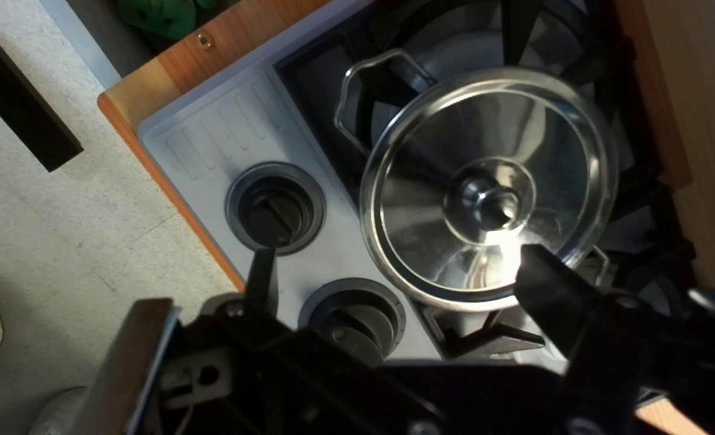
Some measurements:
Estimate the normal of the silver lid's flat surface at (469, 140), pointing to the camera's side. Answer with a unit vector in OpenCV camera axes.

x=0.12, y=0.35, z=-0.93

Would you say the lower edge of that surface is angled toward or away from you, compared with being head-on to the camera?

Away

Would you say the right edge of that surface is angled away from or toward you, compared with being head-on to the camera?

Away

